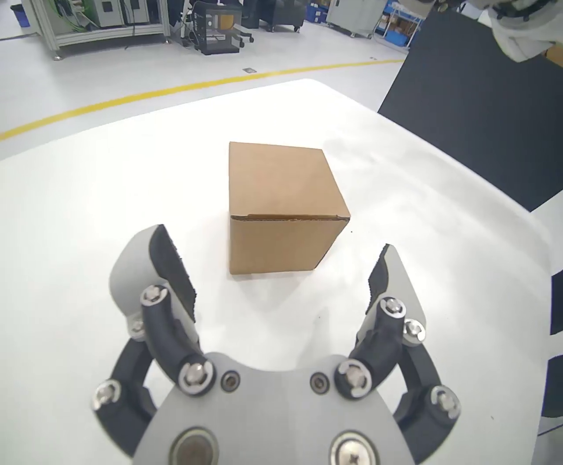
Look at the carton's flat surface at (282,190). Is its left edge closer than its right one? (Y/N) Y
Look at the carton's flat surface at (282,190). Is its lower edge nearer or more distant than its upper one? nearer
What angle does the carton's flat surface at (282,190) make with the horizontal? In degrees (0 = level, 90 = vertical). 1 degree
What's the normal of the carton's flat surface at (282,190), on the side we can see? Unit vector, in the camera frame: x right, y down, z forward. [0.20, -0.55, -0.81]
